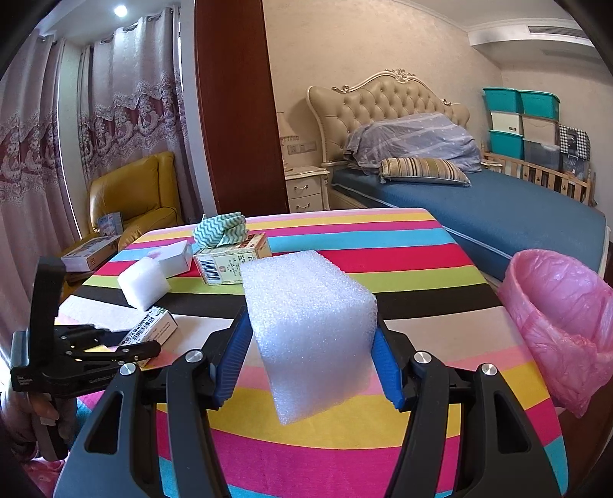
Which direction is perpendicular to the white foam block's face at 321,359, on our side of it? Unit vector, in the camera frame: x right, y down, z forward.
(0.25, 0.28, -0.93)
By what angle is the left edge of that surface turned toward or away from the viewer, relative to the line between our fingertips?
15° toward
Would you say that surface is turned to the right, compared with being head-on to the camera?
Yes
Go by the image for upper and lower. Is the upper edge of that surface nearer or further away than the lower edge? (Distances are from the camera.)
Nearer
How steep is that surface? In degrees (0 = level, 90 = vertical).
82°
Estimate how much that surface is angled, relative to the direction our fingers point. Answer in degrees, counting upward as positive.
-3
